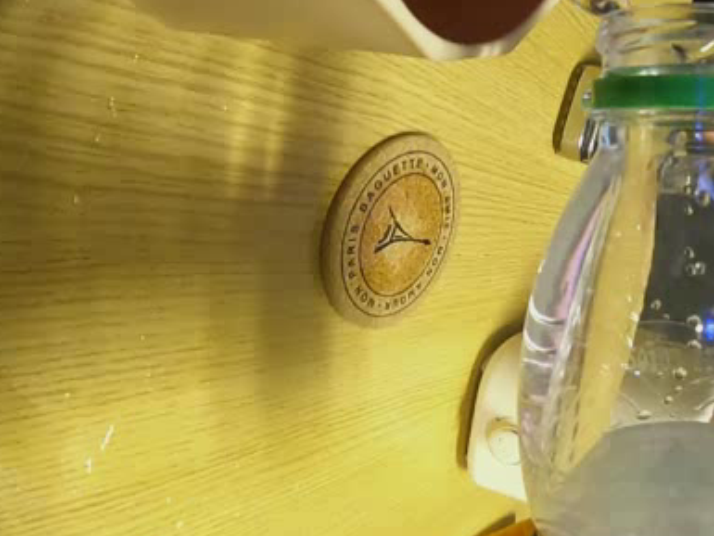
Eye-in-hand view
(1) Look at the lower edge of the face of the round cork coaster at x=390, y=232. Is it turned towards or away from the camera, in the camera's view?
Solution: away
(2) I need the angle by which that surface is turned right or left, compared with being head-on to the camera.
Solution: 49 deg right
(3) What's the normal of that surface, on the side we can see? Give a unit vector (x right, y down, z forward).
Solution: [0.71, 0.14, -0.69]
